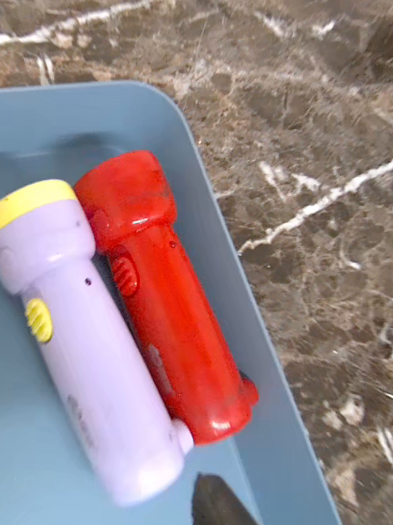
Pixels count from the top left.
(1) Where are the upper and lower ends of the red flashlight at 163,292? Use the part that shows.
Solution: 114,158 and 217,441
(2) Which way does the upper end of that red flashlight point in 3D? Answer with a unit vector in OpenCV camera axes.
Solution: (-0.37, -0.93, 0.05)
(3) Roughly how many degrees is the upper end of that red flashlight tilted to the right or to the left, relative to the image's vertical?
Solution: left by 20 degrees
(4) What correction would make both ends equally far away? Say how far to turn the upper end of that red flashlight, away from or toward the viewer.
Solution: turn it toward the viewer by 1 degree
